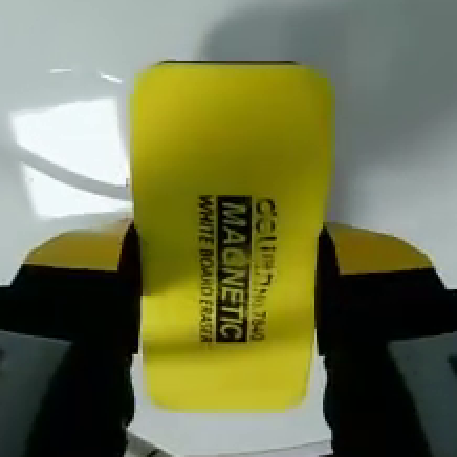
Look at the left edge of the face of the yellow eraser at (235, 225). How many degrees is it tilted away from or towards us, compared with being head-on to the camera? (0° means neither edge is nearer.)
2 degrees towards
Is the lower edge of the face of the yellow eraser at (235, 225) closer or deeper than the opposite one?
deeper
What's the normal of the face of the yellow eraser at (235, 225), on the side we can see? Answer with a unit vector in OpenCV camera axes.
x=0.01, y=0.34, z=-0.94
